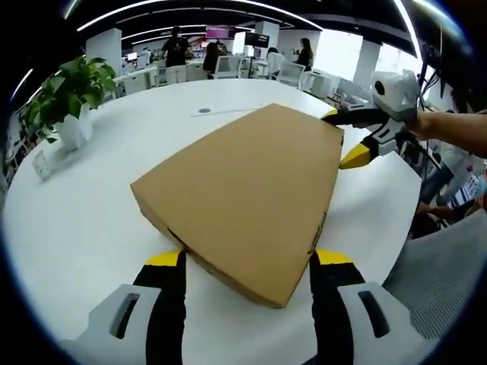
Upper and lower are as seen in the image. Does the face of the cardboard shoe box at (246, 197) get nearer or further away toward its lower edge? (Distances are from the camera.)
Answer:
nearer
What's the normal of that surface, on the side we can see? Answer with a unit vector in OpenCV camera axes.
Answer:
(0.09, -0.69, -0.72)
